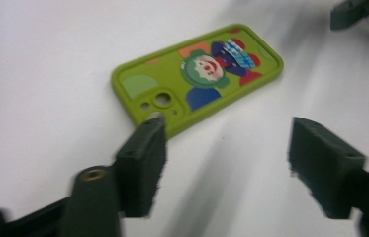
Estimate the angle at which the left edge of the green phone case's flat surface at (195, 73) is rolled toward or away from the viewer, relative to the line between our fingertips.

toward by 8°

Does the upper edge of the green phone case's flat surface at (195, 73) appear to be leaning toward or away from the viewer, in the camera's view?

away

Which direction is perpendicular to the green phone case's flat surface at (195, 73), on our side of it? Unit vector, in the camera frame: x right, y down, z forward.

[0.05, -0.51, -0.86]

